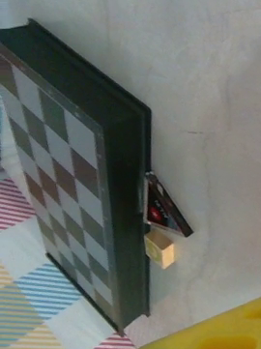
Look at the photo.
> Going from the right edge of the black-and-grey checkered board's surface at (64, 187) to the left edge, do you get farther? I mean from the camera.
Yep.
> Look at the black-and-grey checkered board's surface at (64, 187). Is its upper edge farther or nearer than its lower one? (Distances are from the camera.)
Nearer.
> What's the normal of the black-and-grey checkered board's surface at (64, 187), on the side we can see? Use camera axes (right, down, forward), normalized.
[-0.81, 0.42, -0.41]
